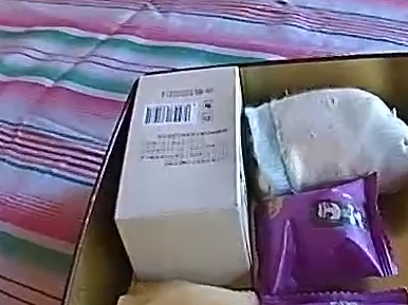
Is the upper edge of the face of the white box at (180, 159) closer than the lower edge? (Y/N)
N
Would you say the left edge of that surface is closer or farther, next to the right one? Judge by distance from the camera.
Farther.
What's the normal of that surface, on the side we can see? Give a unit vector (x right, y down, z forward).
[-0.15, -0.76, -0.64]
